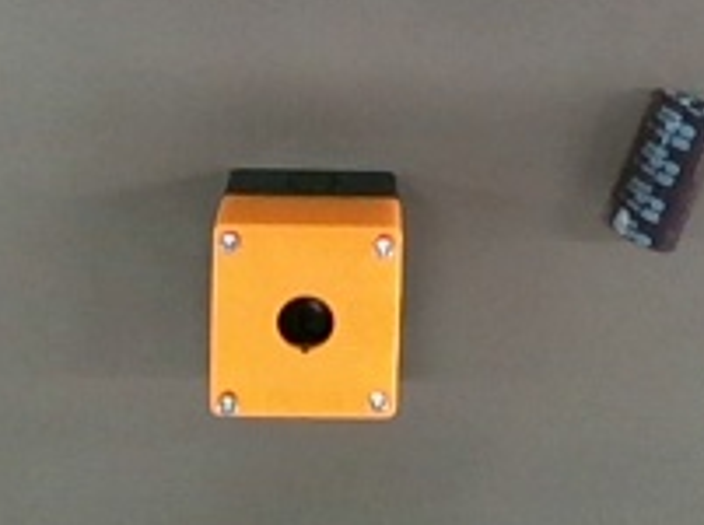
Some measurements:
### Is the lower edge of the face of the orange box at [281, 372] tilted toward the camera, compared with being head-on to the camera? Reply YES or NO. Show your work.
Normal (right, down, forward): x=0.00, y=0.38, z=-0.93
Result: NO

